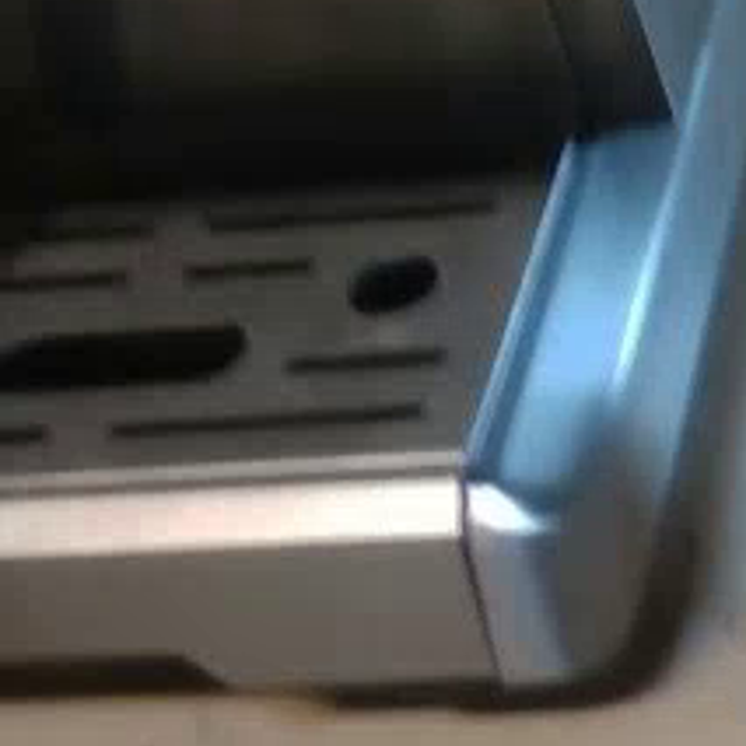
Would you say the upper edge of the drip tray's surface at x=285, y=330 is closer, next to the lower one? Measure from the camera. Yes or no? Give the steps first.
Normal (right, down, forward): [-0.34, -0.71, -0.62]
Result: No
